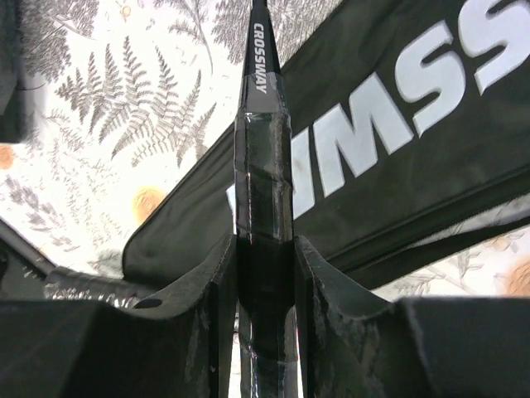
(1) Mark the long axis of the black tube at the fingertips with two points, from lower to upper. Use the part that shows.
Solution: (x=270, y=397) and (x=258, y=0)
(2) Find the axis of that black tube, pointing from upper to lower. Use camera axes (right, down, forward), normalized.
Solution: [0.03, 1.00, -0.05]
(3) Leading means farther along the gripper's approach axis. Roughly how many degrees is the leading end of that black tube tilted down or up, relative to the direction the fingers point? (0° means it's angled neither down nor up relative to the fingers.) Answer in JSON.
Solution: {"direction": "up", "degrees": 38}
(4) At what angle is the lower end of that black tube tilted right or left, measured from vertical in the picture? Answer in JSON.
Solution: {"direction": "right", "degrees": 2}
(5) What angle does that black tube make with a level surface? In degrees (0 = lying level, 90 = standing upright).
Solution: 10 deg
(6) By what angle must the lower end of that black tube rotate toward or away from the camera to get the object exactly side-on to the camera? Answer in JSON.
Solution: {"turn": "away", "degrees": 4}
